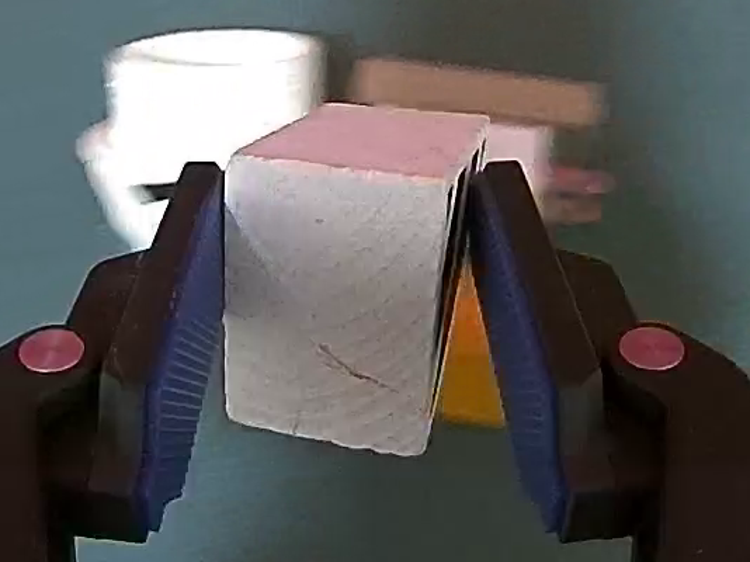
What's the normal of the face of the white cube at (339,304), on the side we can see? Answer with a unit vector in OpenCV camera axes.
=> (-0.28, 0.43, -0.86)
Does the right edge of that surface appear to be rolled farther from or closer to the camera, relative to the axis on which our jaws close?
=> Closer.
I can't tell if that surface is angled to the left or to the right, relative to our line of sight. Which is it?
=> Left.
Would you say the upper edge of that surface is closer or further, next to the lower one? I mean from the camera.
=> Closer.
